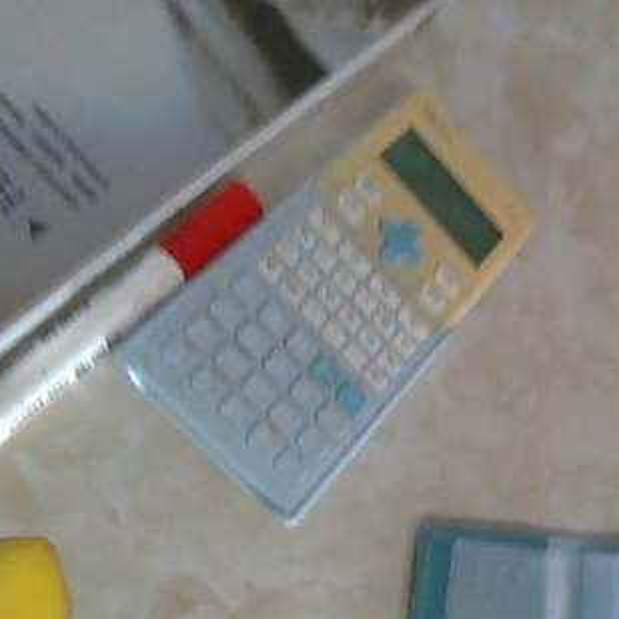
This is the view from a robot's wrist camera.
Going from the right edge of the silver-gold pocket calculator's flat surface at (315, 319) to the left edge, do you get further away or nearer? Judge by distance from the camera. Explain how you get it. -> Normal (right, down, forward): x=0.36, y=-0.20, z=-0.91
Result: Nearer.
